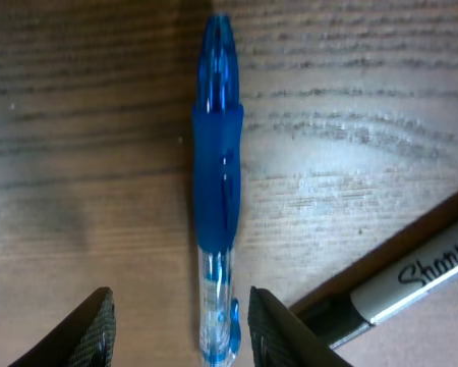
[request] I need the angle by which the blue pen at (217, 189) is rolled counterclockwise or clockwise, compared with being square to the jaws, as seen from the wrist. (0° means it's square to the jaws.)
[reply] Counterclockwise by 3 deg.
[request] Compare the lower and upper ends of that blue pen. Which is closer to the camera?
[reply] The upper end.
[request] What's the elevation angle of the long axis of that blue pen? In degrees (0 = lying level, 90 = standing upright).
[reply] 3 deg.
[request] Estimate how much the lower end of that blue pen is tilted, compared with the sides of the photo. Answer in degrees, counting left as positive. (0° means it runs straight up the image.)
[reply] 0
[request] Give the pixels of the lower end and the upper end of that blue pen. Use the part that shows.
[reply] (217, 366) and (217, 15)
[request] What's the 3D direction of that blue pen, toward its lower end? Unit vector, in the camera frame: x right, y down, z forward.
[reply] [-0.02, 0.83, 0.55]
